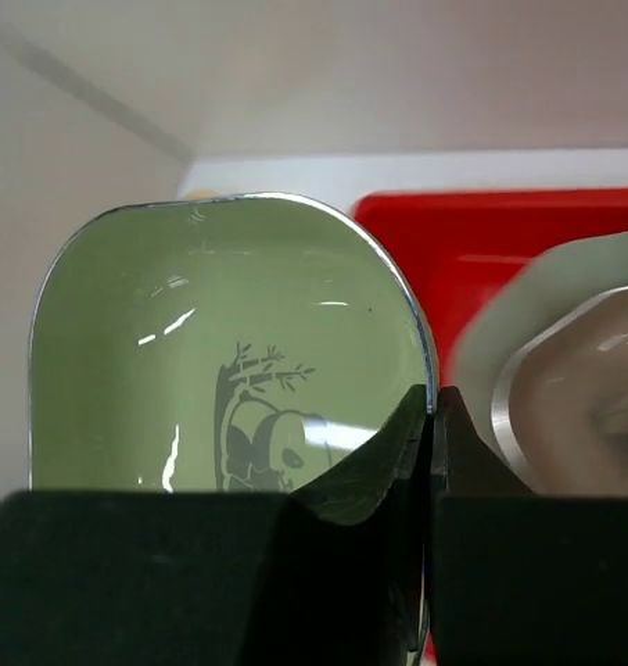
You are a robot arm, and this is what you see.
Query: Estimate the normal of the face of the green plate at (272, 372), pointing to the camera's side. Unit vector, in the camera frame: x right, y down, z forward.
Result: [-0.54, 0.06, -0.84]
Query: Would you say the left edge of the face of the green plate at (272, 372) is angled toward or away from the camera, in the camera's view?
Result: away from the camera
